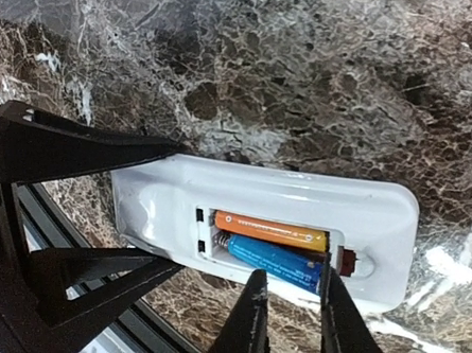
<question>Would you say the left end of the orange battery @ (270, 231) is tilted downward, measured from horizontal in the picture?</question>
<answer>Nope.</answer>
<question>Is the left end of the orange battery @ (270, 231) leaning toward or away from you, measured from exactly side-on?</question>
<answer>Away from me.</answer>
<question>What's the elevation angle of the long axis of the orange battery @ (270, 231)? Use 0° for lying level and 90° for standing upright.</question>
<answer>1°.</answer>
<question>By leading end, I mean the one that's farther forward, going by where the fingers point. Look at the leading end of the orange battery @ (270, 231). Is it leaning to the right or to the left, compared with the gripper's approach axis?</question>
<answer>To the left.</answer>
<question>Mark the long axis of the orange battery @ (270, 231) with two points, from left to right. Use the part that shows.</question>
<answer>(213, 219) and (328, 242)</answer>
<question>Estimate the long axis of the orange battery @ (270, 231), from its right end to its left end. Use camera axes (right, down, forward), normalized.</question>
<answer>x=-0.88, y=-0.15, z=0.44</answer>
